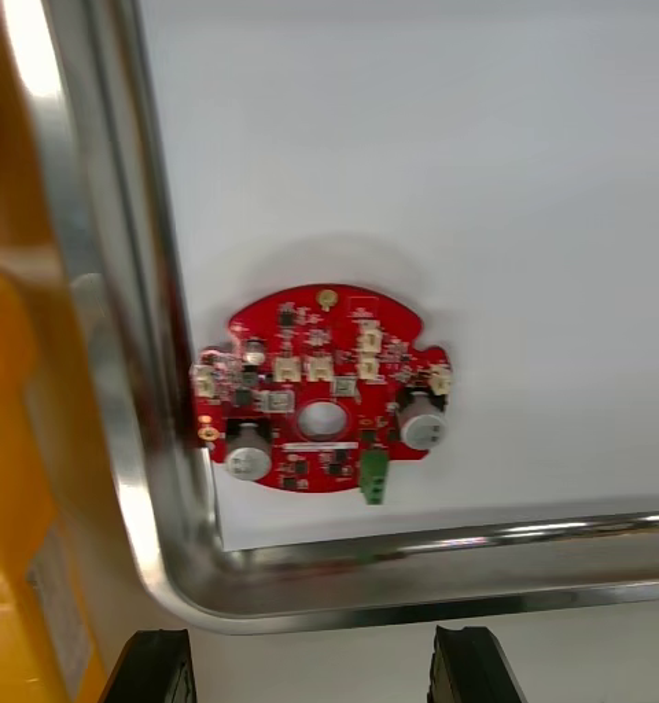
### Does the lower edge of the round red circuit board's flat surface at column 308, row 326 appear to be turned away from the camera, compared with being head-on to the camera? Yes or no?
Yes.

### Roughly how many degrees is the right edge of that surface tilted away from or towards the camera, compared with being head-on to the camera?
Away by 3 degrees.

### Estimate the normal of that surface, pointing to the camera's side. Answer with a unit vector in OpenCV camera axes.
[0.08, 0.50, -0.86]

